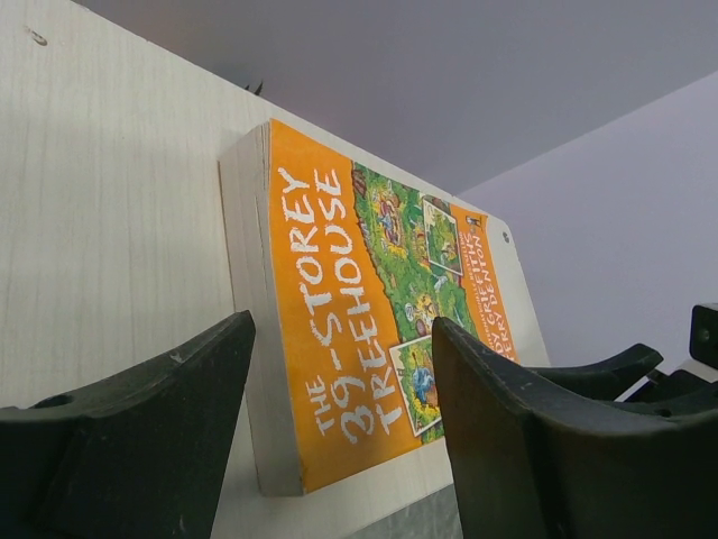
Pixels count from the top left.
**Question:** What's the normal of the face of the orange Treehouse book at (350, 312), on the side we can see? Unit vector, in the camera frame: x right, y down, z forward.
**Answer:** x=0.75, y=-0.30, z=-0.59

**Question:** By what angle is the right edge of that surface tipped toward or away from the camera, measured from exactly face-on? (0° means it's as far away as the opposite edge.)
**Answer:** 50 degrees away

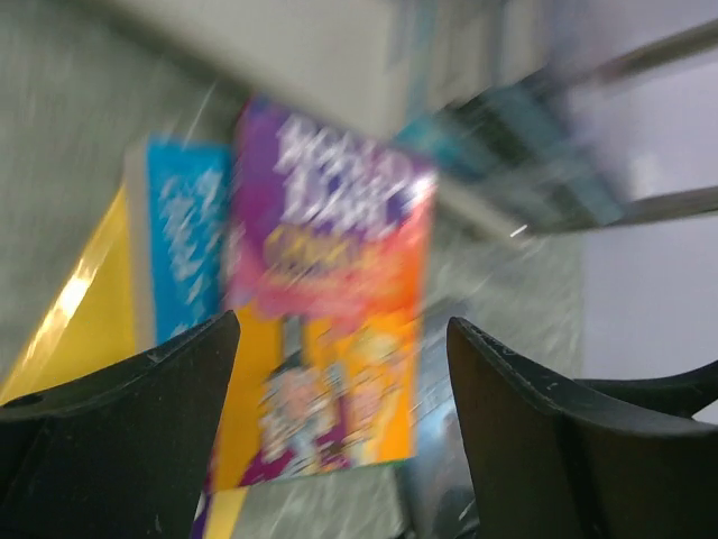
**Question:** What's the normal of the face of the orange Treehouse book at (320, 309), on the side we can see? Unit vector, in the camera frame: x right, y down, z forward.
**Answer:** x=0.62, y=-0.06, z=-0.78

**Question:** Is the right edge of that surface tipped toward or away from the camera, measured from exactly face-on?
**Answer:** Away

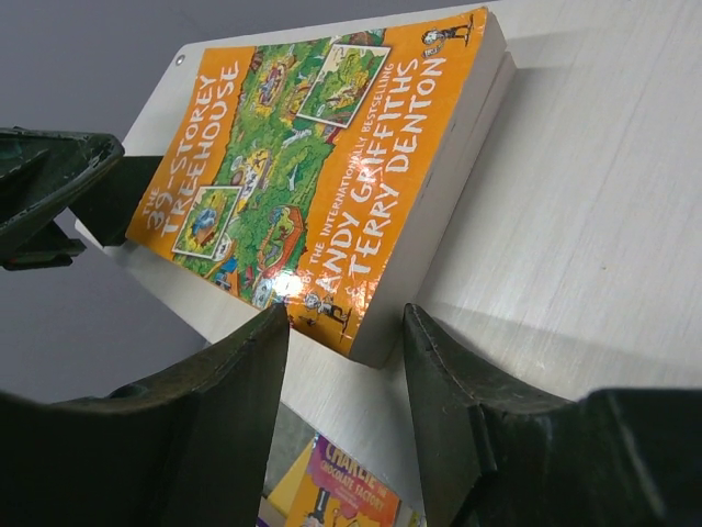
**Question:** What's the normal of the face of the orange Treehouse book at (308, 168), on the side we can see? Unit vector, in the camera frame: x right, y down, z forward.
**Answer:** x=-0.60, y=-0.33, z=-0.73

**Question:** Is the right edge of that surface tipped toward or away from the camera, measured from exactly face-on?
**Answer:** Toward

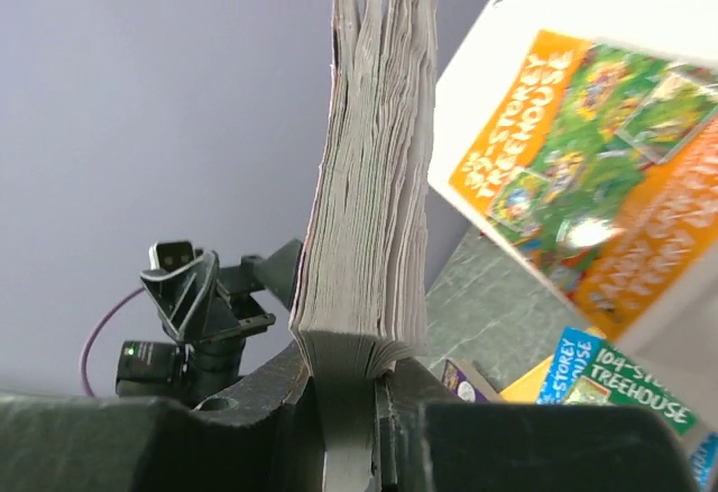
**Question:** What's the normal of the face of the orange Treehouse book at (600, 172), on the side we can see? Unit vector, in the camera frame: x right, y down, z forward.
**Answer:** x=-0.82, y=-0.33, z=-0.46

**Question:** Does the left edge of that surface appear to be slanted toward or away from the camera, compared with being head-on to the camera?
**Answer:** Away

